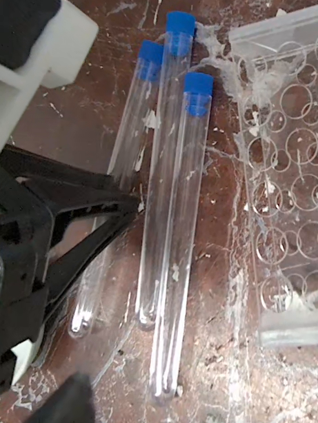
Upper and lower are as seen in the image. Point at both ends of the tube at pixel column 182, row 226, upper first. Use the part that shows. column 202, row 73 and column 158, row 402
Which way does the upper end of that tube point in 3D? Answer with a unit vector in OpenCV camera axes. (0.12, -0.99, -0.07)
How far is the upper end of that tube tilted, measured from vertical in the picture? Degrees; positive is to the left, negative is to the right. -8
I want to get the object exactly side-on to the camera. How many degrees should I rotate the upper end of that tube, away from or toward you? Turn it 6° away from me.
